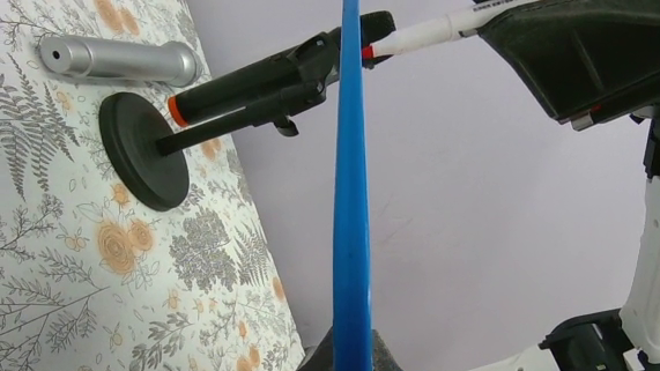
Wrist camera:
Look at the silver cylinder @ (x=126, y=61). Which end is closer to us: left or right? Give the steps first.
Ends: right (x=200, y=68); left (x=41, y=53)
Axis, left to right (right, down, forward): (0.18, -0.19, 0.96)
Result: Left.
